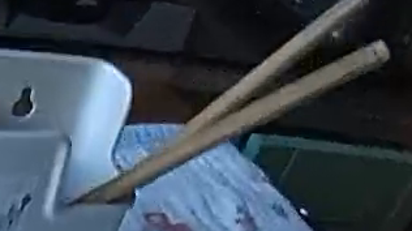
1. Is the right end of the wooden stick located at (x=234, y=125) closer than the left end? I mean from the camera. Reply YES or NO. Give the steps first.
Ends: right (x=388, y=47); left (x=80, y=207)
Axis, left to right (right, down, forward): (0.86, -0.48, -0.19)
Result: YES
